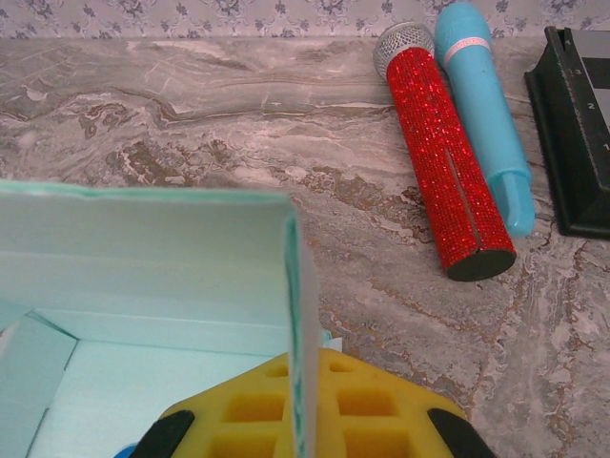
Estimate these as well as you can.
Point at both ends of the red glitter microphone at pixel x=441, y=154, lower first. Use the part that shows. x=486, y=278 and x=394, y=25
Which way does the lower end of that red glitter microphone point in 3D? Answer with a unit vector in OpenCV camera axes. [0.05, 0.83, -0.56]
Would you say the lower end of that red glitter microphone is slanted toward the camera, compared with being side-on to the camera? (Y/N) Y
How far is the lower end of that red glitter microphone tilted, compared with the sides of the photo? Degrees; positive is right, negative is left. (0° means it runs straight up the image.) 20
